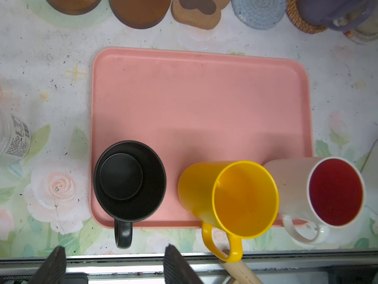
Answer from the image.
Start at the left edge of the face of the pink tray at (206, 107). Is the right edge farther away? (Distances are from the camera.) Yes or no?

yes

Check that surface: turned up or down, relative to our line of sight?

up

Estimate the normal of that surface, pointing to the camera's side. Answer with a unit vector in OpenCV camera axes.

x=0.45, y=-0.15, z=-0.88

